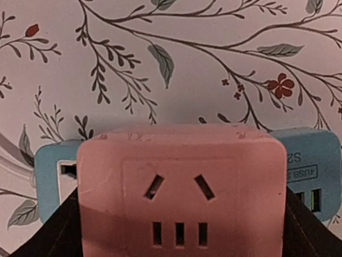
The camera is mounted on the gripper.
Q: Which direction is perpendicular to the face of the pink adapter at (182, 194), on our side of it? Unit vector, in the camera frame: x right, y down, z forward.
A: [-0.11, 0.05, -0.99]
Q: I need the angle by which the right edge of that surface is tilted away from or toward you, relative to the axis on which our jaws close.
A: Toward me by 5°
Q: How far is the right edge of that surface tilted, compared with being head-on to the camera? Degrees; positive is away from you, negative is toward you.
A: -4
